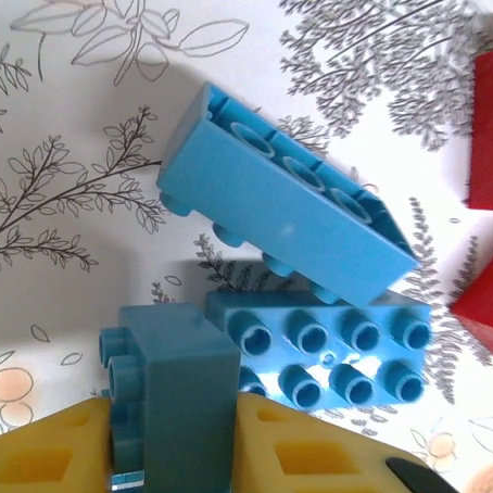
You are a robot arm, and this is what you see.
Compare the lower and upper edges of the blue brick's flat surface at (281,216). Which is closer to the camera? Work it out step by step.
Normal (right, down, forward): x=0.07, y=0.49, z=-0.87
Result: the upper edge
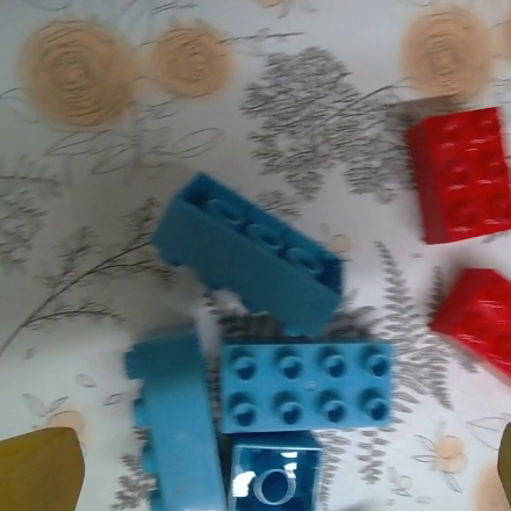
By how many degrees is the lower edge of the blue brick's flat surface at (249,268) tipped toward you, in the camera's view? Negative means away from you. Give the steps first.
Normal (right, down, forward): x=-0.10, y=0.38, z=-0.92
Result: -24
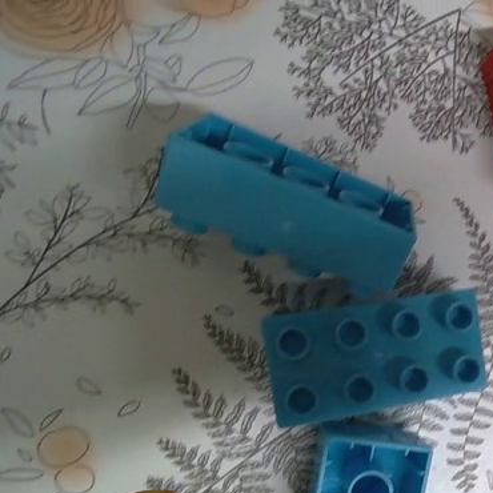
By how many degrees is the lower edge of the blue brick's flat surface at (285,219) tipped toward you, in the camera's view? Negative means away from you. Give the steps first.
Normal (right, down, forward): x=-0.23, y=0.31, z=-0.92
Result: -15
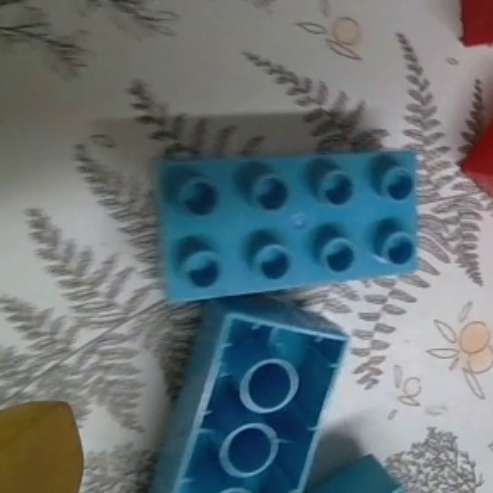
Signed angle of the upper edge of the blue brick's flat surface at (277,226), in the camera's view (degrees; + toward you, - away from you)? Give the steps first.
Normal (right, down, forward): x=0.25, y=0.17, z=-0.95
Result: 8
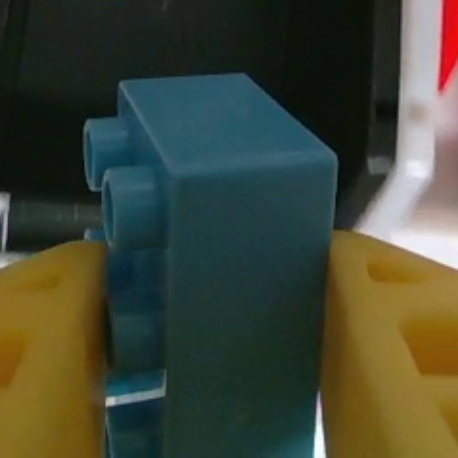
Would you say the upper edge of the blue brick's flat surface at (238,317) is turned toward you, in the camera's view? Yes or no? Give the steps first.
Normal (right, down, forward): x=0.28, y=0.44, z=-0.85
Result: yes
